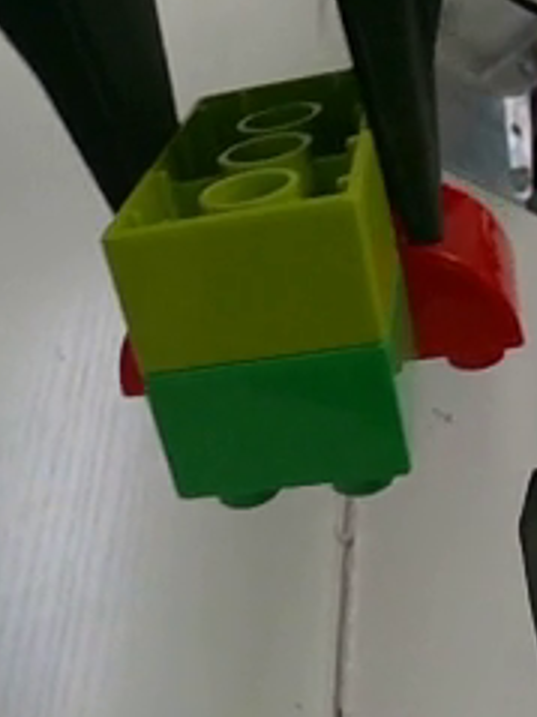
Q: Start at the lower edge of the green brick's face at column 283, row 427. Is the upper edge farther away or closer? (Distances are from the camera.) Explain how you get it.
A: Normal (right, down, forward): [-0.12, 0.46, -0.88]
Result: Closer.
